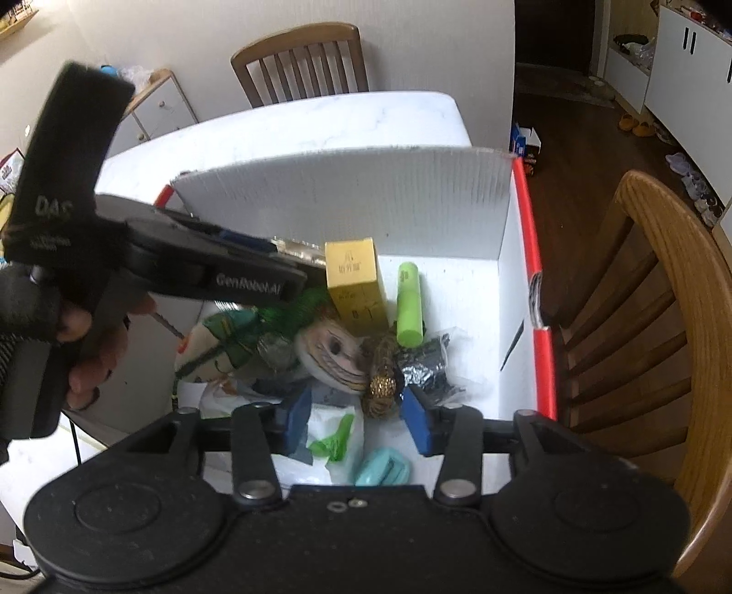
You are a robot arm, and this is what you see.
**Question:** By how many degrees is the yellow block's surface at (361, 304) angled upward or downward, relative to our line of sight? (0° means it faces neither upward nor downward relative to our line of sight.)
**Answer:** down by 53°

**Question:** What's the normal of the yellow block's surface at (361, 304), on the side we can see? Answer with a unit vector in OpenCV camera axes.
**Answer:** x=0.08, y=0.79, z=-0.61

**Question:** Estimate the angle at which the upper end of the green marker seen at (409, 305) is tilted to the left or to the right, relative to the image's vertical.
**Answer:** left by 3°

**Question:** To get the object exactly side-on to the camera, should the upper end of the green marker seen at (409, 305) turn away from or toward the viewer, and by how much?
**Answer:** turn it toward the viewer by 48°

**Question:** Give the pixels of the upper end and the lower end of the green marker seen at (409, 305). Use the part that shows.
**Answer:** (407, 262) and (411, 348)

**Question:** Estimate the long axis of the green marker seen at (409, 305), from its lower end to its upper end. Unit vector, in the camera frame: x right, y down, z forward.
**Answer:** x=0.06, y=-0.66, z=0.75

